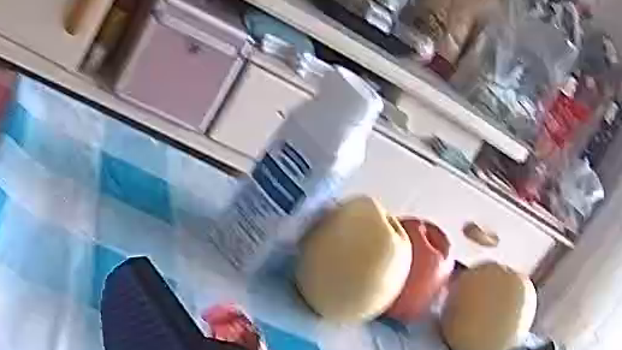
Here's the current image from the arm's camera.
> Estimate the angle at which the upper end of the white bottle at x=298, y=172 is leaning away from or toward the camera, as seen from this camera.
14° toward the camera
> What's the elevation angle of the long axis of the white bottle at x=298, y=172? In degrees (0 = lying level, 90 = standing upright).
84°
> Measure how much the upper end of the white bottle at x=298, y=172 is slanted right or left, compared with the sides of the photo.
38° right
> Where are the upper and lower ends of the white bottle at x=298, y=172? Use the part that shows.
x=365, y=82 and x=225, y=259
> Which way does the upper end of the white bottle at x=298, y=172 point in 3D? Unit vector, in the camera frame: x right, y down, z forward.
[0.63, -0.74, -0.23]
